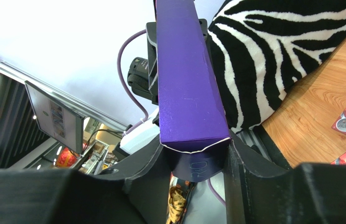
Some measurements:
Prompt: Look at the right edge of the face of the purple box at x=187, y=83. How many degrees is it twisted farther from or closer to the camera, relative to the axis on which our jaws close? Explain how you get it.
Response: Normal (right, down, forward): [-0.12, -0.55, -0.83]
Line between the fingertips: [0.99, -0.01, -0.13]
Result: 0 degrees

